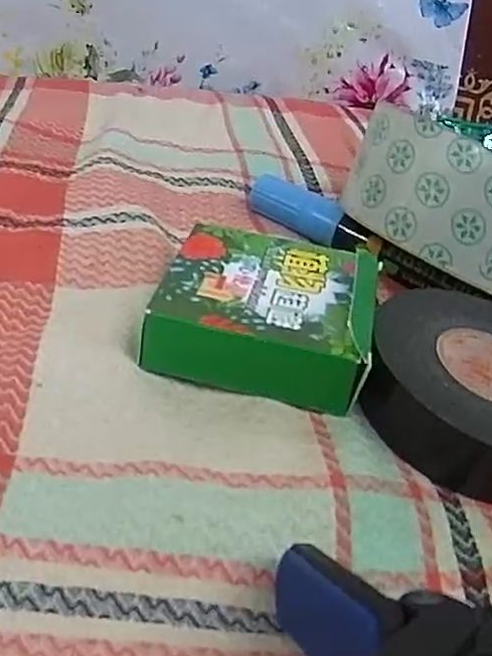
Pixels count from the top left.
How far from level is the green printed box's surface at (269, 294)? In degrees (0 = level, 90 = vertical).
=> 4 degrees.
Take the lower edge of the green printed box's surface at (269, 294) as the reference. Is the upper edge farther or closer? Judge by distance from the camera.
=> Farther.
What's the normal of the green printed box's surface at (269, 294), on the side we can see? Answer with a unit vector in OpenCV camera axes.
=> [0.13, -0.81, -0.58]
